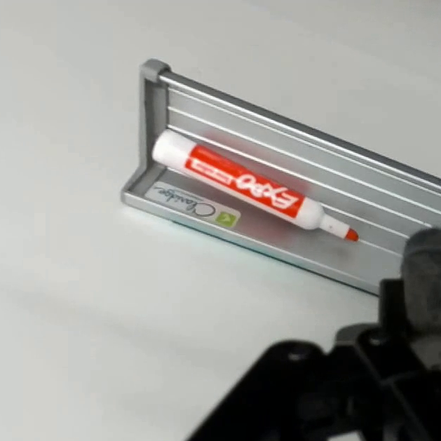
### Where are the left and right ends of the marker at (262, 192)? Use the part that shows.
(155, 142) and (358, 237)

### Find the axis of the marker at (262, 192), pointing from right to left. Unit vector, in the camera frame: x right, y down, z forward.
(-0.90, -0.42, 0.08)

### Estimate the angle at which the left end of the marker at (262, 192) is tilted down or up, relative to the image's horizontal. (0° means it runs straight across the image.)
up by 25°

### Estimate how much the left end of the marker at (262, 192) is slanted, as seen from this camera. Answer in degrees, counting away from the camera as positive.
2

